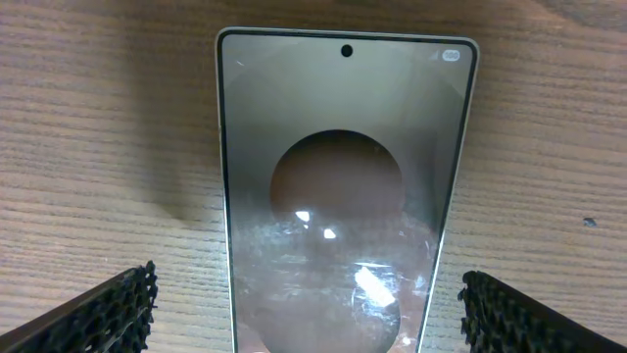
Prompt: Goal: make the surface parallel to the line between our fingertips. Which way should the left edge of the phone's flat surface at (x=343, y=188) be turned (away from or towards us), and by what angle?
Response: 0 deg

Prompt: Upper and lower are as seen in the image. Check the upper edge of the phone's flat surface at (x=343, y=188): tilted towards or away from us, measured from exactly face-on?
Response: towards

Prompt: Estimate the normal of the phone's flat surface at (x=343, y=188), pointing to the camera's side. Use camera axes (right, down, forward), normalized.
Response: (-0.01, 0.34, -0.94)

